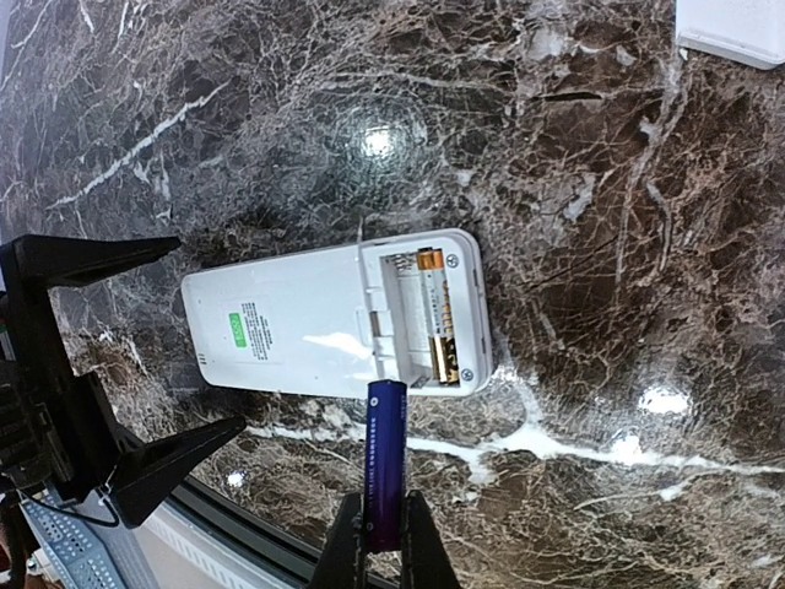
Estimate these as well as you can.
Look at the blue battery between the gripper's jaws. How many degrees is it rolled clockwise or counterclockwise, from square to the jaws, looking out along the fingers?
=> clockwise by 3°
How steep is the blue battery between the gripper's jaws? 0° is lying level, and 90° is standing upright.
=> 25°
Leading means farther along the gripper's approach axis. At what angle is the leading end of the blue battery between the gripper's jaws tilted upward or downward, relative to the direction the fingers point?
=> upward by 51°
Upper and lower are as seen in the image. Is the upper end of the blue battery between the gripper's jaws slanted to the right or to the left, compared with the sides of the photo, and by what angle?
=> to the right by 2°
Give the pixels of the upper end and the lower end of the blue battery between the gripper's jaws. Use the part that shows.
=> 387,380 and 380,553
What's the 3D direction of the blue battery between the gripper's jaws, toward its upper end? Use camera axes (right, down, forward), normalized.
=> [0.03, -0.97, 0.23]
